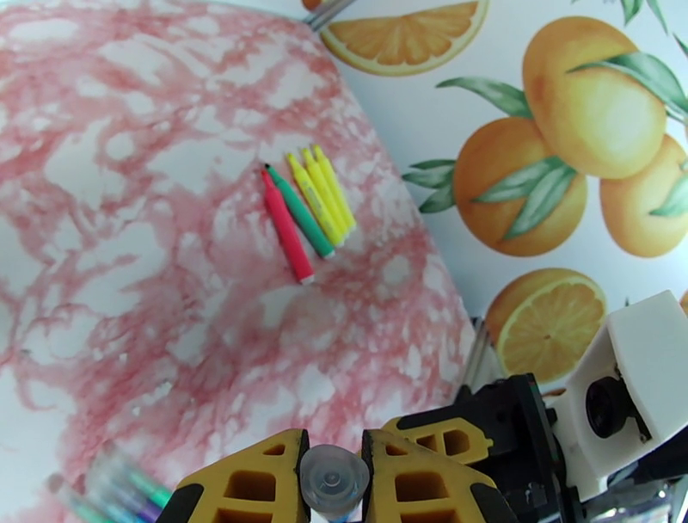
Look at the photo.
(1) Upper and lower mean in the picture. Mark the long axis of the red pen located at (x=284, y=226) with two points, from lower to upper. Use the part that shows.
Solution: (x=307, y=283) and (x=262, y=169)
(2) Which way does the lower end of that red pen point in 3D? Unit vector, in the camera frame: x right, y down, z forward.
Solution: (0.38, 0.92, 0.00)
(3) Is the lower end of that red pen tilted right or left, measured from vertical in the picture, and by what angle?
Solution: right by 22°
